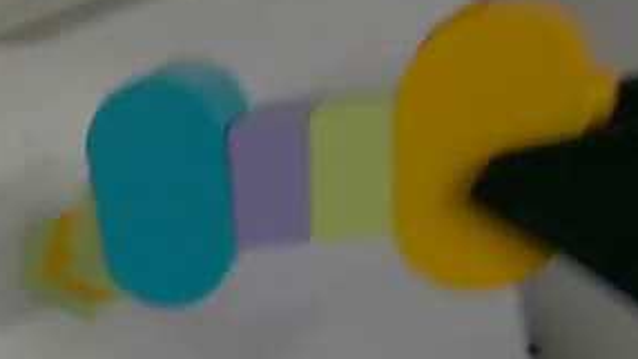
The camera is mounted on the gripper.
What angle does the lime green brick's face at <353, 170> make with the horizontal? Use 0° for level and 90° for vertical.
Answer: 70 deg
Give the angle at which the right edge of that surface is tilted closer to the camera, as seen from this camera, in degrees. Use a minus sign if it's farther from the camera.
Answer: 12
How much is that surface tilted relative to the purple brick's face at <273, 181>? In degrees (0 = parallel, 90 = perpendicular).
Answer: 4 deg
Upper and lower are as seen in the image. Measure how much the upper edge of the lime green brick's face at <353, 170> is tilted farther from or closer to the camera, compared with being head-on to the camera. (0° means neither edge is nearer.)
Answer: Closer by 5 deg
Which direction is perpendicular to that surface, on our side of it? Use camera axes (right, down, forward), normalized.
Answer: (-0.23, 0.09, -0.97)
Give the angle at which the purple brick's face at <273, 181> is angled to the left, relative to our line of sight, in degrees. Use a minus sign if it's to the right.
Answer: 12
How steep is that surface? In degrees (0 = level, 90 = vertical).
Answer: 66 deg
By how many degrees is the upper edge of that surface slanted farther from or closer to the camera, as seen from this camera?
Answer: Closer by 4 deg
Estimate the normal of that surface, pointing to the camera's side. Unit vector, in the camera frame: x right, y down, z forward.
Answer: (-0.16, 0.07, -0.98)
